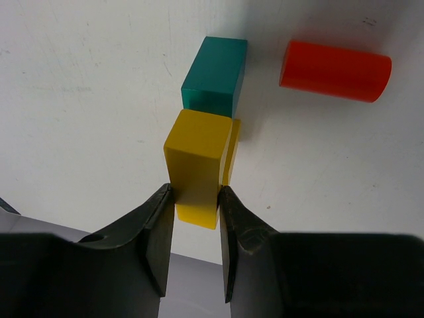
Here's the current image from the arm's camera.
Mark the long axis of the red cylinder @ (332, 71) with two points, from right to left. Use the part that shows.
(387, 83) and (283, 60)
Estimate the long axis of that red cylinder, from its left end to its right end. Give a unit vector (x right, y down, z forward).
x=0.97, y=0.24, z=-0.07
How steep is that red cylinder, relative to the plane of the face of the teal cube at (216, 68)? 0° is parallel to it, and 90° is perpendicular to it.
4 degrees
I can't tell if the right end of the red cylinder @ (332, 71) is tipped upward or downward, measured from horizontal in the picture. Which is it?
downward
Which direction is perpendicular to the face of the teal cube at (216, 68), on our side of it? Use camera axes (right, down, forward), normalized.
x=0.02, y=-0.60, z=-0.80
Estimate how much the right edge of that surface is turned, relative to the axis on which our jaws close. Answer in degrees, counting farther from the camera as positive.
1
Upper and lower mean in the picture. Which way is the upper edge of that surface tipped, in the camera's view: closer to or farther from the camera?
farther from the camera
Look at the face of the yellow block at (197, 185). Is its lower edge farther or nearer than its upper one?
farther
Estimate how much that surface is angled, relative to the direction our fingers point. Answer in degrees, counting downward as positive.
2
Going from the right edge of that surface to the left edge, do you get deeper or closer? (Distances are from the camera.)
deeper
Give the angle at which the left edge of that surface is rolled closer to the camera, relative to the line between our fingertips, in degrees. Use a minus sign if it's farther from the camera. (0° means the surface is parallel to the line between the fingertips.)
-15
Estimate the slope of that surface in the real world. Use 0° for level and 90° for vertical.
3 degrees
